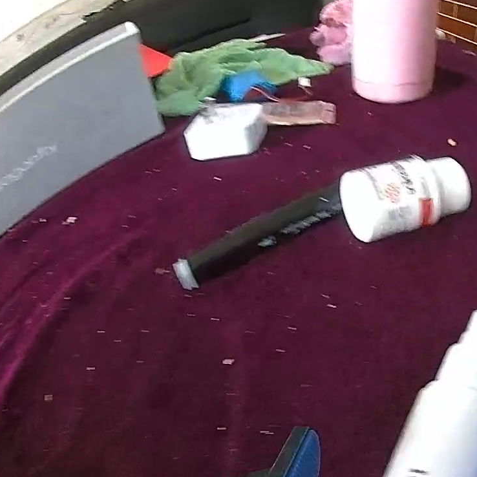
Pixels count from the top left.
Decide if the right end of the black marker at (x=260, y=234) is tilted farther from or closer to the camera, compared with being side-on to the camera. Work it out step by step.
Ends: right (x=345, y=192); left (x=178, y=281)
Axis, left to right (right, down, forward): (0.88, -0.46, 0.11)
Result: farther from the camera
